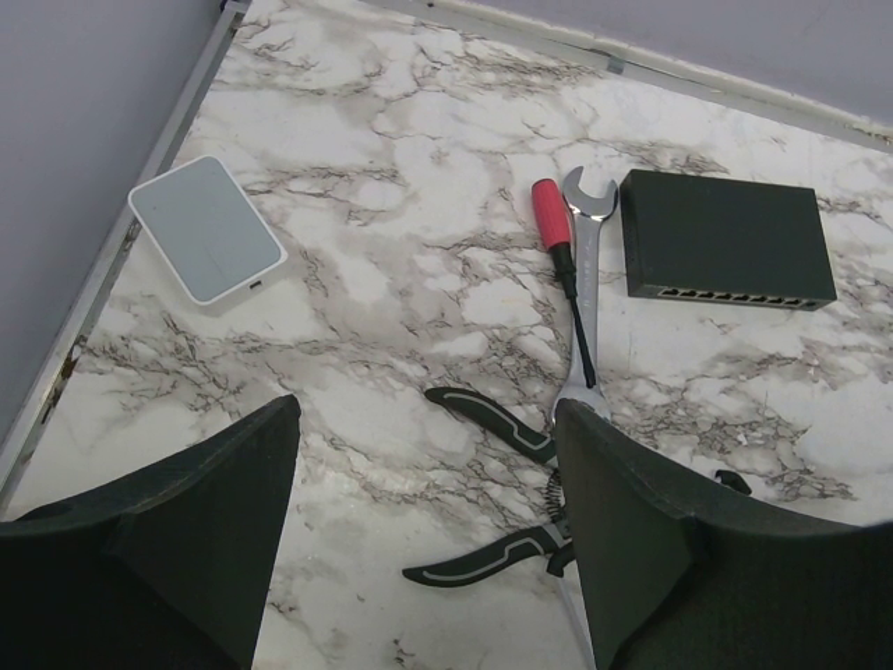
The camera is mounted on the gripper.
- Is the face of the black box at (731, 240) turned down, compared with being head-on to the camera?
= no
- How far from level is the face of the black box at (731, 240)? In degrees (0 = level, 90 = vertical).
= 0 degrees
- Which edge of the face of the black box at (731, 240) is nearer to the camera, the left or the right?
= left
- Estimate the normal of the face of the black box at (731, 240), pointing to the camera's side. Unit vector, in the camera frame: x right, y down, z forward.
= x=0.11, y=-0.33, z=-0.94
